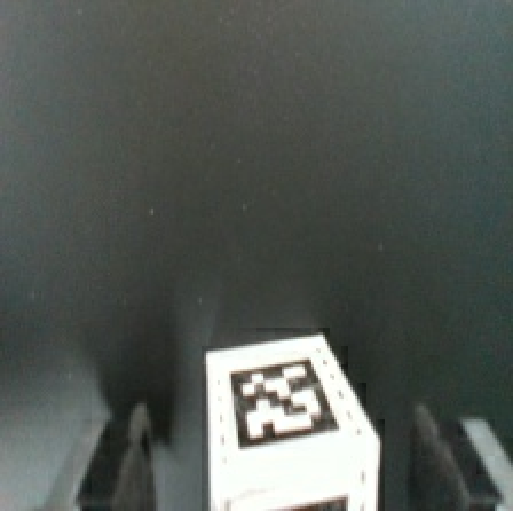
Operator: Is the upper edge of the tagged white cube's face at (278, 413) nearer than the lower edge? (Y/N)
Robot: N
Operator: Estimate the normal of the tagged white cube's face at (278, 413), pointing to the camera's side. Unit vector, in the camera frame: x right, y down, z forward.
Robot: (-0.03, -0.96, -0.27)
